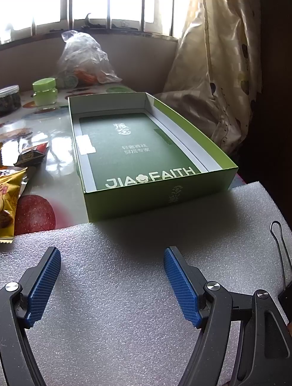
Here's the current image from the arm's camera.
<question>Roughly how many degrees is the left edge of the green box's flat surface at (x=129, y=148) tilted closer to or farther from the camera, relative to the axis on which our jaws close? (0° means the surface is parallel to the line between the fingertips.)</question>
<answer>farther by 1°</answer>
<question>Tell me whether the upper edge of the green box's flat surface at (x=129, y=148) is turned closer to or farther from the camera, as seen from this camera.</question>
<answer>farther</answer>
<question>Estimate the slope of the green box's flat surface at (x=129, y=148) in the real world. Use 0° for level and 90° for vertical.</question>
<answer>1°</answer>
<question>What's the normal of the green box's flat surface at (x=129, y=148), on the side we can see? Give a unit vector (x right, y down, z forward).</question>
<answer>(0.13, -0.69, -0.71)</answer>
